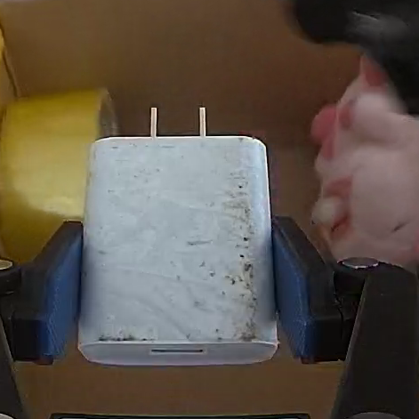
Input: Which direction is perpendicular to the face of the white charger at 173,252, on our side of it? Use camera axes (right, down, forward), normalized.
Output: x=-0.04, y=-0.41, z=-0.91
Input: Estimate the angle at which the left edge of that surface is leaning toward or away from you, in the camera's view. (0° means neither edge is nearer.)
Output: 5 deg away
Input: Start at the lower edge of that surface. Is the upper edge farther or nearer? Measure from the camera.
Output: farther
